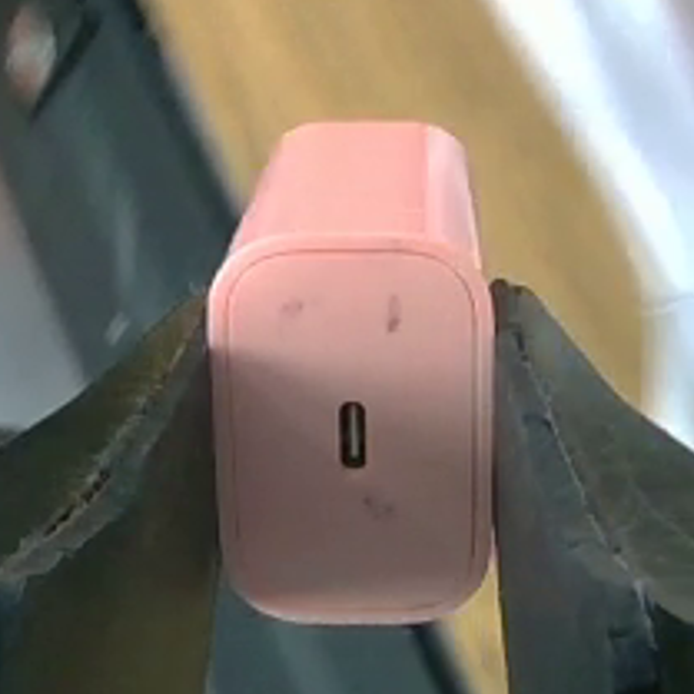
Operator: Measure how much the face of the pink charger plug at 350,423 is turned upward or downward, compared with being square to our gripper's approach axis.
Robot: Upward by 38 deg.
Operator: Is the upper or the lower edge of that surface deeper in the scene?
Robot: The lower edge.
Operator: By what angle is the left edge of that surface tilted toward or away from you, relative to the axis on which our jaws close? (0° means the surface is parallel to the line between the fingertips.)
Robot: Away from me by 1 deg.
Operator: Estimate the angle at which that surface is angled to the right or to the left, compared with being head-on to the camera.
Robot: To the left by 4 deg.
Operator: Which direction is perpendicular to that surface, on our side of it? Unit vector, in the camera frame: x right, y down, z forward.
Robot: x=-0.07, y=0.36, z=-0.93
